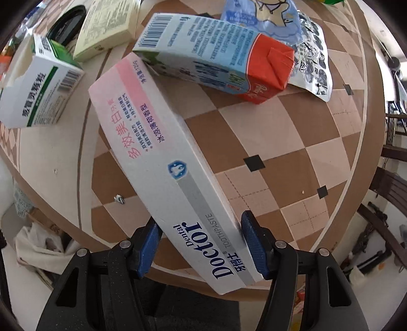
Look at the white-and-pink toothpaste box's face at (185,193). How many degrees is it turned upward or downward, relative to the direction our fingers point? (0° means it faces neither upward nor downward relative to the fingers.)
0°

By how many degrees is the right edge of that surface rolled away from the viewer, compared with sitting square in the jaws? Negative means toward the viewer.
-2

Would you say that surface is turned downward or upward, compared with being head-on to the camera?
down

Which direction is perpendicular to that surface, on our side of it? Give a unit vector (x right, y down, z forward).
[-0.02, 0.21, -0.98]

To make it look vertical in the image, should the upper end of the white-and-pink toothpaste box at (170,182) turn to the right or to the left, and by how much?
turn it right by 31°

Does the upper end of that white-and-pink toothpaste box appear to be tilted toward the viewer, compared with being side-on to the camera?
yes

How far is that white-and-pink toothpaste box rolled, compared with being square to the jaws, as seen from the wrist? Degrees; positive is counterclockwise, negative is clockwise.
29

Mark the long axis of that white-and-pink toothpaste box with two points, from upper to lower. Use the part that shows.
(108,63) and (247,291)

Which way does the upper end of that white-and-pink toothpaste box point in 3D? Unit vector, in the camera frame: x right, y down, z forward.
[-0.48, -0.86, -0.17]

